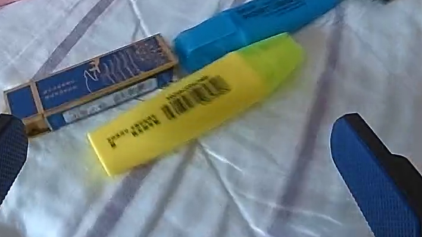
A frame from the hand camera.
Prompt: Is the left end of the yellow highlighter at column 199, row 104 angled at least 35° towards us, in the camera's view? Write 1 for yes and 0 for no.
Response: 0

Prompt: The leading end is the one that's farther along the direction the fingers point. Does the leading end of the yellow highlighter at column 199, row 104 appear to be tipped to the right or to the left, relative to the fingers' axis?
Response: to the right

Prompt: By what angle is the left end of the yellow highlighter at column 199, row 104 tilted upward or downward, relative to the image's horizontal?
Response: 30° downward

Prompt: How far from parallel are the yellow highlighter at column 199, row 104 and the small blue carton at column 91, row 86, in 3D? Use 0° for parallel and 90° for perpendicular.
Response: 5°

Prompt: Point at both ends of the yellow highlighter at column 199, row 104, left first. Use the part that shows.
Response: column 97, row 160 and column 298, row 42

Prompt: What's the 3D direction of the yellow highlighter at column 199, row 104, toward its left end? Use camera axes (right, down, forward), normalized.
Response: x=-0.82, y=0.50, z=-0.28

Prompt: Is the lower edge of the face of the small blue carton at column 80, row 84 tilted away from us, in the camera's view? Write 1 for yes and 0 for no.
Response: 0

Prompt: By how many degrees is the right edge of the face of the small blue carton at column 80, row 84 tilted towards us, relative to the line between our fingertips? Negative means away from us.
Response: -1

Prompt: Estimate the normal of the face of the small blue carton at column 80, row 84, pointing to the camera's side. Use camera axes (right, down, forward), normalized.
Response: x=0.11, y=-0.44, z=-0.89

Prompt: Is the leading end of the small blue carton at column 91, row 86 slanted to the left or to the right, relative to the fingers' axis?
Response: to the right

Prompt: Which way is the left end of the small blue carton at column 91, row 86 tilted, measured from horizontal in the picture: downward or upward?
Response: downward

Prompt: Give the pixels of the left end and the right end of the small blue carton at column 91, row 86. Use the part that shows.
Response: column 9, row 117 and column 174, row 53

